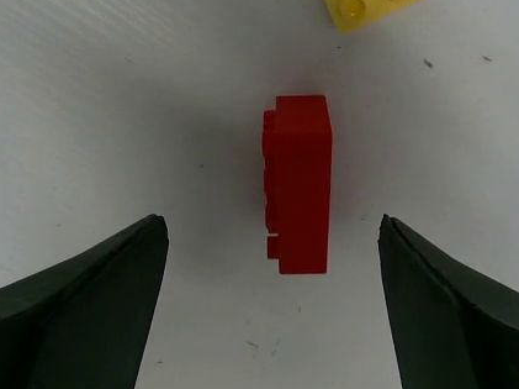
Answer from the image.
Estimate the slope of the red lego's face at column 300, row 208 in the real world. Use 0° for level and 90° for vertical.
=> 3°.
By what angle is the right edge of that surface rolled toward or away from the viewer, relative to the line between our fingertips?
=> 5° away from the viewer.
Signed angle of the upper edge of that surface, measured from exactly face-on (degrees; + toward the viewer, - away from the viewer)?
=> 38
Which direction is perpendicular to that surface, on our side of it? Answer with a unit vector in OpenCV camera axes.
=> (0.02, 0.59, -0.81)
